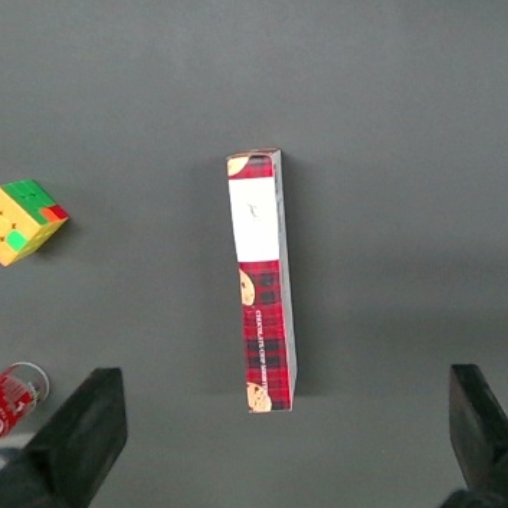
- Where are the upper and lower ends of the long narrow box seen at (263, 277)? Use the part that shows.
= (251, 150) and (276, 412)
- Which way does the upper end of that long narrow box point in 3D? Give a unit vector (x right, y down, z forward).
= [-0.10, -0.97, -0.24]
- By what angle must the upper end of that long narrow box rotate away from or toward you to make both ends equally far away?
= Turn it away from me by 17°
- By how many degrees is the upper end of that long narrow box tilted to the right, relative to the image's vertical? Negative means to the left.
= -5
